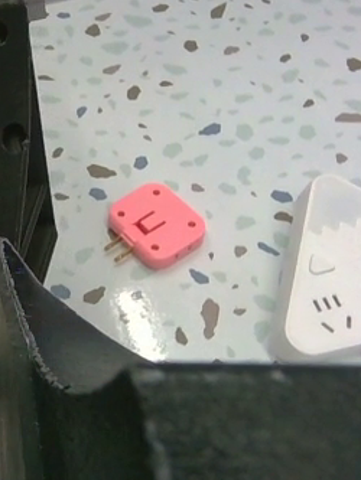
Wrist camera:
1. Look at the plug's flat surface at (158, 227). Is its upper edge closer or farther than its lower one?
Farther.
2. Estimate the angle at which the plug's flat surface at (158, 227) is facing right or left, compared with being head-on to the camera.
Right by 4°.
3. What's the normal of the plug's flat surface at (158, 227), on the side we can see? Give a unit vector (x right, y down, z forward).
[0.08, -0.55, -0.83]
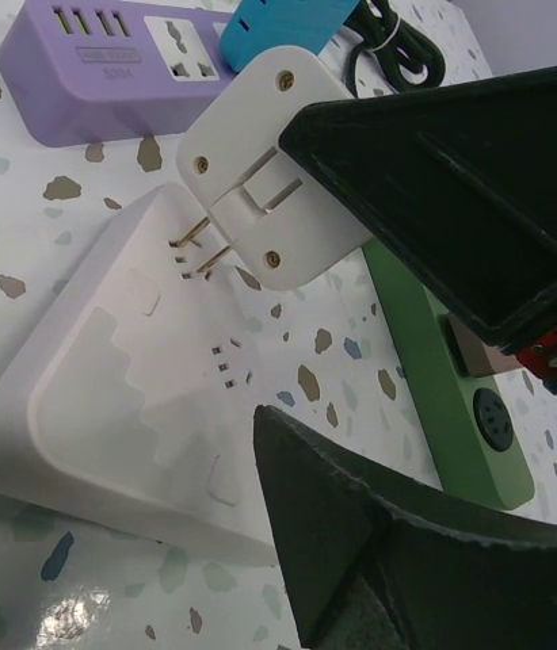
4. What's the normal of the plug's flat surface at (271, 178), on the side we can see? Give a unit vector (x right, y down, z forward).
[-0.32, 0.22, -0.92]
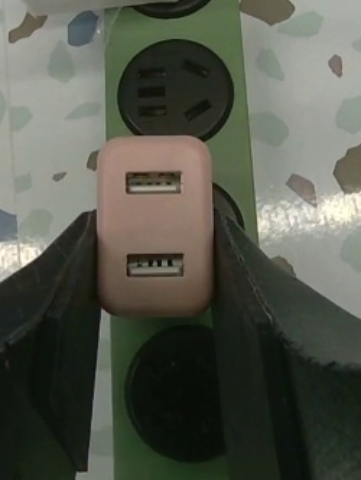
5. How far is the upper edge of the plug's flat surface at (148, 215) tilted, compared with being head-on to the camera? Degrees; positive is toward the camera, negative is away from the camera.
-5
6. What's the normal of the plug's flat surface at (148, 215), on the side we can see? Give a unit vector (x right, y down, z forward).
[0.00, -0.05, -1.00]
